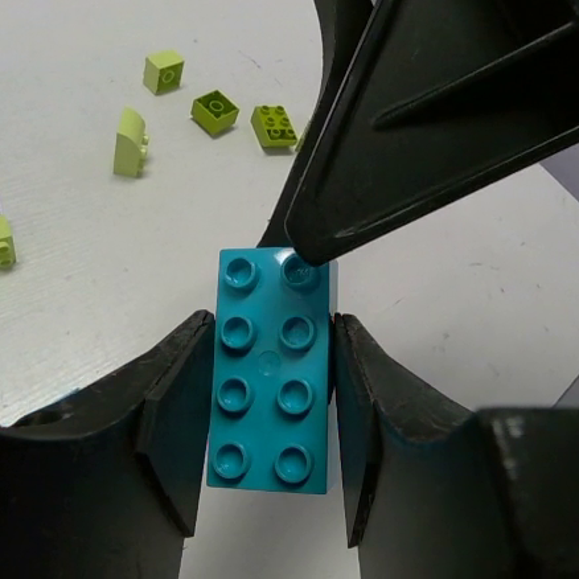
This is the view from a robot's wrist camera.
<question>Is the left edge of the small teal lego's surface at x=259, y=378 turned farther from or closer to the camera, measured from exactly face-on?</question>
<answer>farther</answer>
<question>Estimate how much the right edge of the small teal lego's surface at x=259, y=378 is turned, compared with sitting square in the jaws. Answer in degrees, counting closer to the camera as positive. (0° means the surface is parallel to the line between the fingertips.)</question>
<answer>6</answer>
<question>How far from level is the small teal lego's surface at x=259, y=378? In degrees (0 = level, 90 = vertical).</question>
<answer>32 deg</answer>
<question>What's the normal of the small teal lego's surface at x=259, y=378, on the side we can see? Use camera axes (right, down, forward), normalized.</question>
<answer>[-0.12, -0.21, -0.97]</answer>
